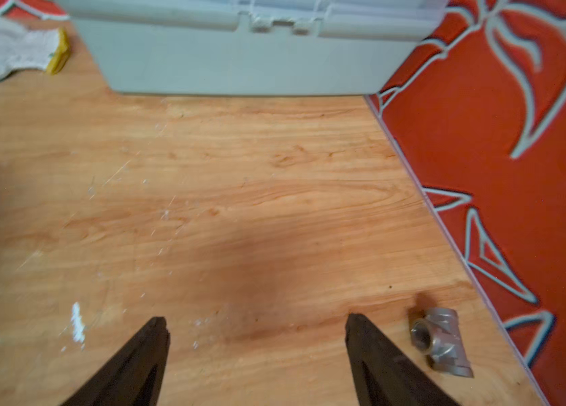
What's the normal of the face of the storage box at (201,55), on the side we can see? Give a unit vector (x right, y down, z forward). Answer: (0.18, 0.94, -0.28)
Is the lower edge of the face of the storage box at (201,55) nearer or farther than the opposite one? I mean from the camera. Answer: Farther
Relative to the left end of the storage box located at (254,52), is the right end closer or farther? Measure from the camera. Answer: Farther
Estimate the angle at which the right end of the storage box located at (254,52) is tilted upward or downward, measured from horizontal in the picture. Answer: Up by 1°
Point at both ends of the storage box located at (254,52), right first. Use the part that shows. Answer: (433,47) and (76,57)
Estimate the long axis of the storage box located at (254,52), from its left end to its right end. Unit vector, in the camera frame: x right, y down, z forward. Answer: (0.95, -0.13, 0.28)
